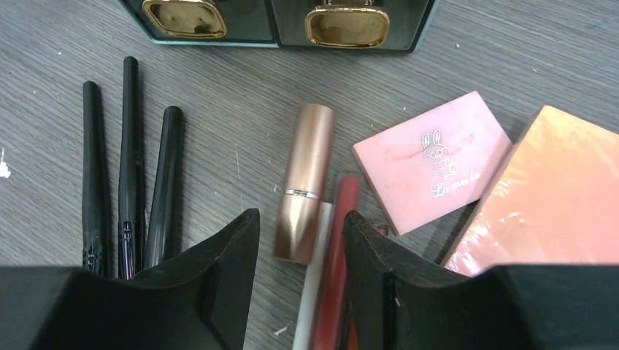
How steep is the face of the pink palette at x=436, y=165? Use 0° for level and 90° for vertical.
2 degrees.
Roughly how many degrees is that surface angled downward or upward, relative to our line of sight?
17 degrees up.
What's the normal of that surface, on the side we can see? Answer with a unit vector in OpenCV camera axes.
x=-0.09, y=-0.26, z=-0.96
